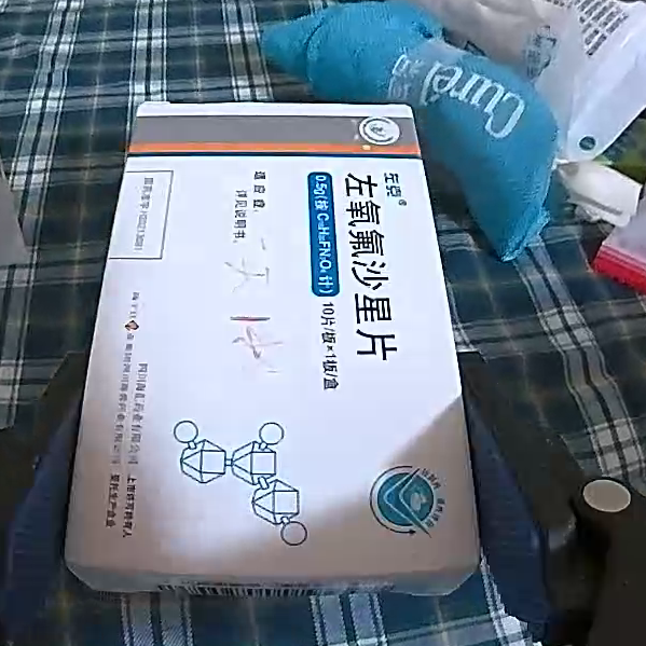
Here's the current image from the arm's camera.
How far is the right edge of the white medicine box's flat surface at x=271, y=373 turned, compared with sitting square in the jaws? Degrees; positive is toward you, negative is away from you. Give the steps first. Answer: Normal (right, down, forward): x=0.09, y=-0.47, z=-0.88
Line between the fingertips: x=1.00, y=0.00, z=0.08
Result: -1
